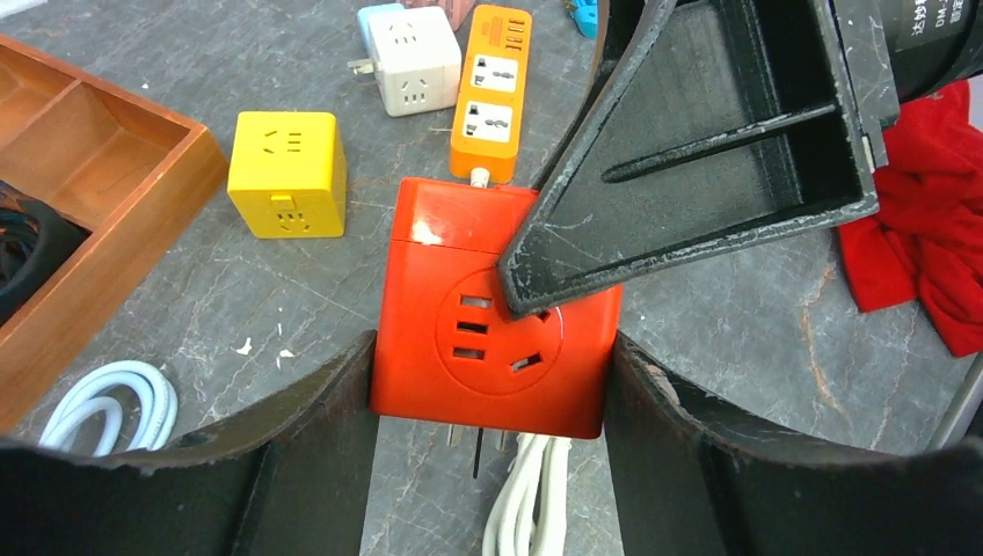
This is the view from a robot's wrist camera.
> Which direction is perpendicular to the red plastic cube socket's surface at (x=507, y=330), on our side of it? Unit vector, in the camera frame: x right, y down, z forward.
(0.05, 0.07, -1.00)
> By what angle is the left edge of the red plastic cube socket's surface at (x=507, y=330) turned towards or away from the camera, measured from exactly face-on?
4° towards
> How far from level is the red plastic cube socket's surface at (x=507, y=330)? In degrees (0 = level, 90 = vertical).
29°
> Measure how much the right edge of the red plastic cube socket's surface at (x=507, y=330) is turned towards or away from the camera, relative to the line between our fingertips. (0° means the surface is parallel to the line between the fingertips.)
3° away
